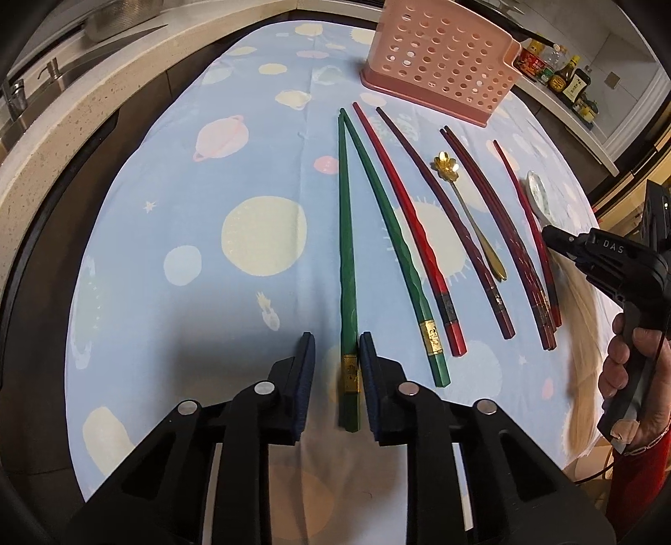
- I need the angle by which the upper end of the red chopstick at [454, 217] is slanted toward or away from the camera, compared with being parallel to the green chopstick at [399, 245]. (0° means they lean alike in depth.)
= toward the camera by 4°
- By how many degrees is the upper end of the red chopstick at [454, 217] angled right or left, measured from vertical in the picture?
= left by 30°
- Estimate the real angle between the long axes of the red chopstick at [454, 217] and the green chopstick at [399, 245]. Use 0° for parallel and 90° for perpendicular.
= 6°
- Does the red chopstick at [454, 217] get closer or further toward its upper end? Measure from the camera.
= further
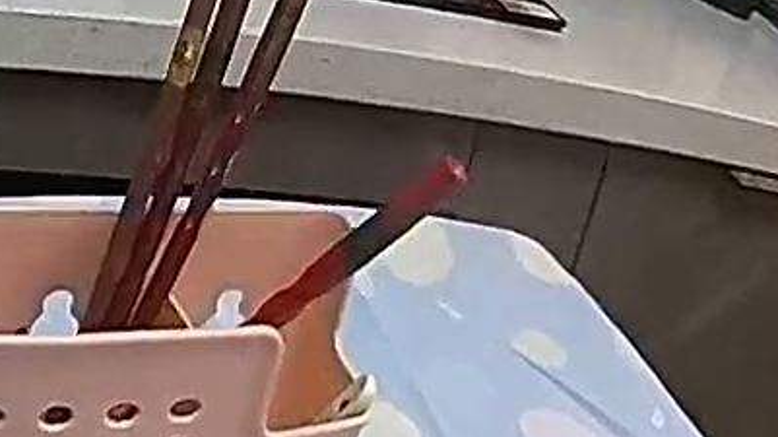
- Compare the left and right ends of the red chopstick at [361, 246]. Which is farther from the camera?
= the left end
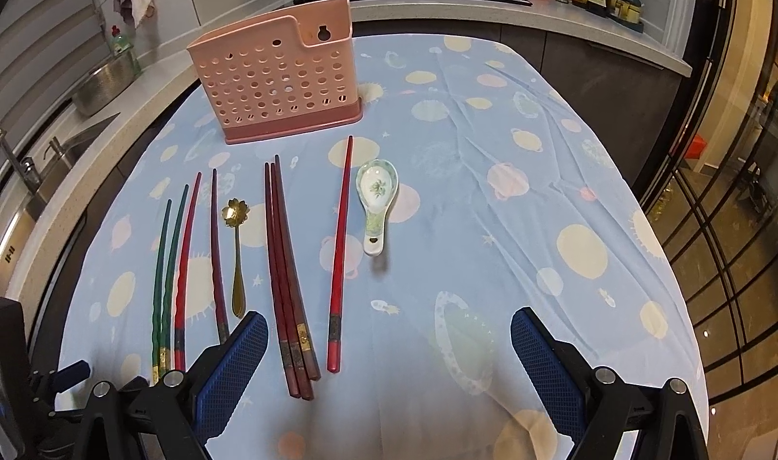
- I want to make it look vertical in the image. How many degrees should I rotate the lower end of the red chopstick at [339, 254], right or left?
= turn it right by 4°
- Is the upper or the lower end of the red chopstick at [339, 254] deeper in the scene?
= the upper end
